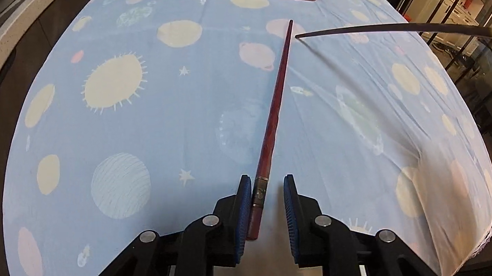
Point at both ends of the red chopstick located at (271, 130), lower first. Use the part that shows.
(250, 240) and (290, 19)
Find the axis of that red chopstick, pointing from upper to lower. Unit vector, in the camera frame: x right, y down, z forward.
[-0.21, 0.85, -0.49]
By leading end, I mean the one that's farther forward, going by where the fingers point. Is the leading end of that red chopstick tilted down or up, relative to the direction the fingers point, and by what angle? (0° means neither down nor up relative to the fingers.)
Up by 41 degrees
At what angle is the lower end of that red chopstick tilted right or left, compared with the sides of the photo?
Left by 10 degrees
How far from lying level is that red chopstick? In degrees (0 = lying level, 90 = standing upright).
1 degree
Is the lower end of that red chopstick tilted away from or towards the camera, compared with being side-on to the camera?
Towards the camera
